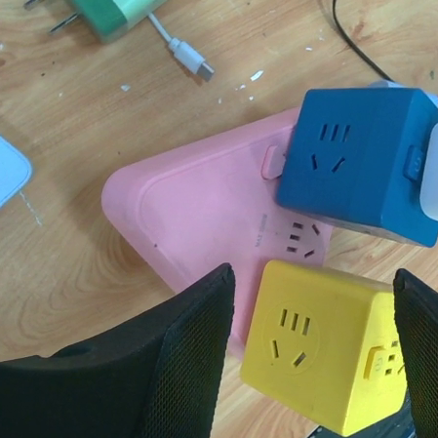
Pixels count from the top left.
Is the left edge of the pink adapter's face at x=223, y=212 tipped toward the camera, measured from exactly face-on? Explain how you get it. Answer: Normal (right, down, forward): (0.46, 0.12, -0.88)
Result: yes
